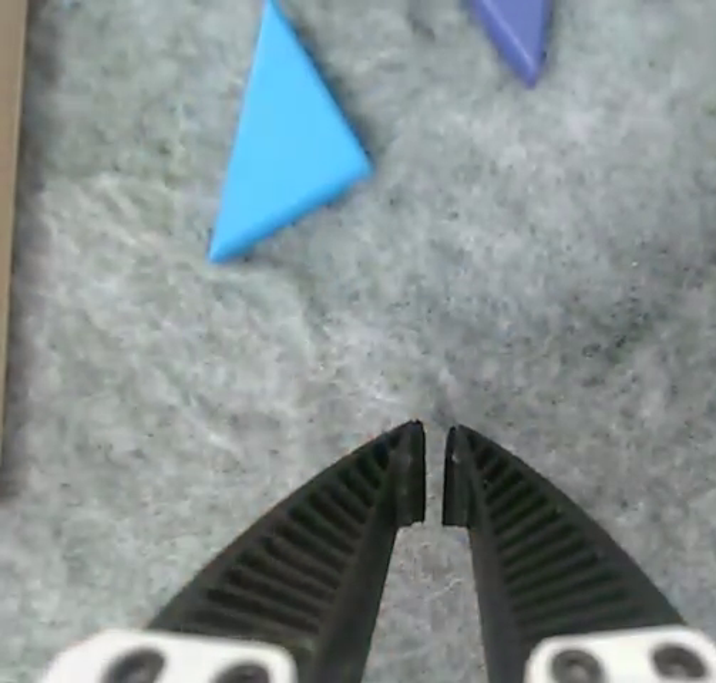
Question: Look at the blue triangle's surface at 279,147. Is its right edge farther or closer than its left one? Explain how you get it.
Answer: Normal (right, down, forward): x=-0.08, y=0.12, z=-0.99
Result: Closer

